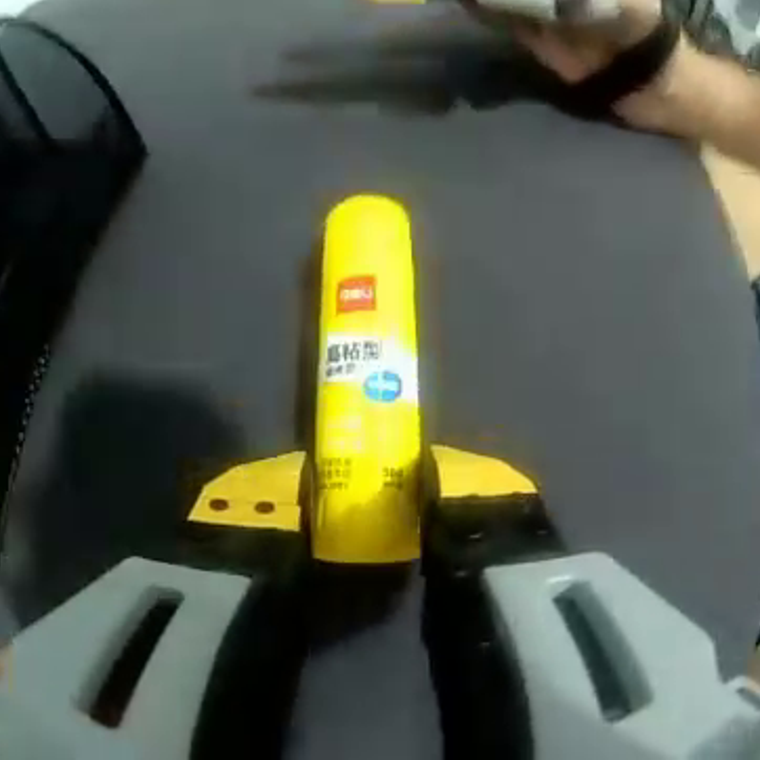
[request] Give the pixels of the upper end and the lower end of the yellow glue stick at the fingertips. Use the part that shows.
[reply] (371, 194) and (365, 564)
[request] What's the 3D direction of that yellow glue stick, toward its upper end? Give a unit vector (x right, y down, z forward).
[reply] (0.00, -0.95, 0.32)
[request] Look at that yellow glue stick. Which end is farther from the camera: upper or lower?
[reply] Upper.
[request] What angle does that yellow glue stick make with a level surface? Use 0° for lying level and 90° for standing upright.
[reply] 2 degrees.
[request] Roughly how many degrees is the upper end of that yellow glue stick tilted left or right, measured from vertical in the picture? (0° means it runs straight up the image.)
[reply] Right by 1 degree.
